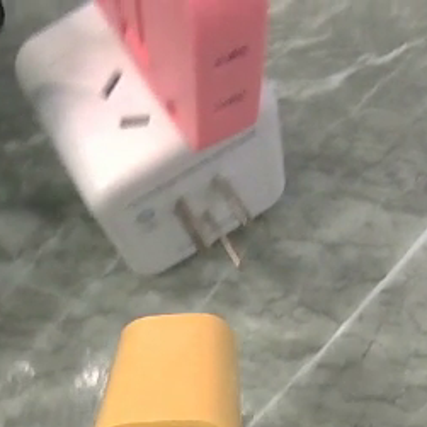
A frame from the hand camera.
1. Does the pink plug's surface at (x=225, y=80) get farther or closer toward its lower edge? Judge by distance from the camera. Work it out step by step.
Normal (right, down, forward): (0.45, 0.78, -0.45)
Result: Farther.
